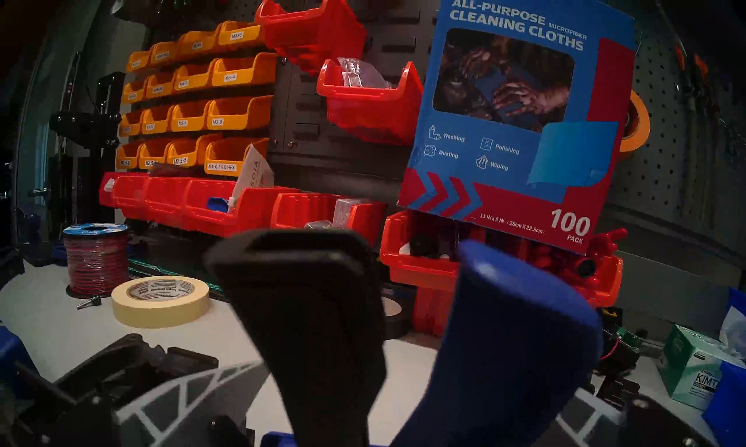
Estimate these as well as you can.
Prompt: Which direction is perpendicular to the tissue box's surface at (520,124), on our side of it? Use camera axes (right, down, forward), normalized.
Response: [-0.26, 0.11, -0.96]

